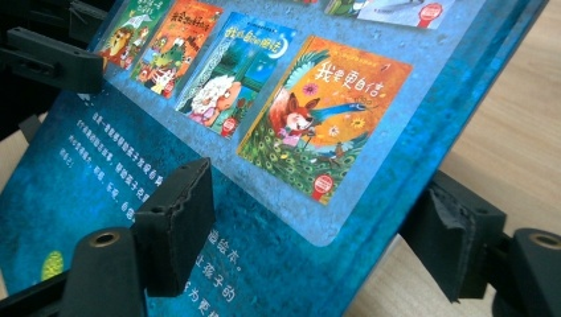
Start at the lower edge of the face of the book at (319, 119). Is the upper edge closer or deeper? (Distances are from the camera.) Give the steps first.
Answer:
Normal (right, down, forward): x=-0.44, y=-0.22, z=-0.87
Result: deeper
